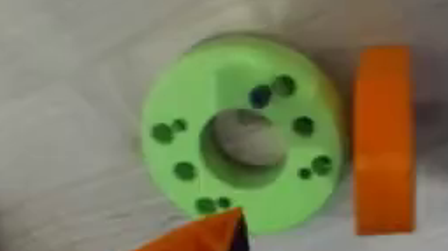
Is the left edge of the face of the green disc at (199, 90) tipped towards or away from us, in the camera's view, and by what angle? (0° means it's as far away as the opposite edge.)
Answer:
18° away.
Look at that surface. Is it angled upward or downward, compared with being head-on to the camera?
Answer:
Down.
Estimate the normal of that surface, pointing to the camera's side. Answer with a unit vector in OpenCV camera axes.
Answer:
x=-0.26, y=0.38, z=-0.89
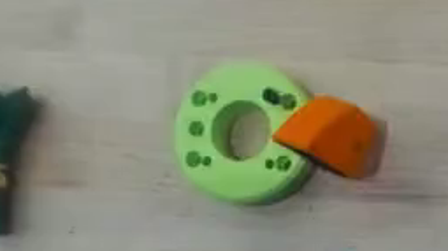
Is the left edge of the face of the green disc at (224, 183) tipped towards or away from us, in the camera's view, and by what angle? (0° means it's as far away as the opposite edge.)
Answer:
28° away.
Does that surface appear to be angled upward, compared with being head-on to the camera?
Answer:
Yes.
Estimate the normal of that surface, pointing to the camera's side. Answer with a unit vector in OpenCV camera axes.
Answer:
x=-0.47, y=-0.24, z=-0.85
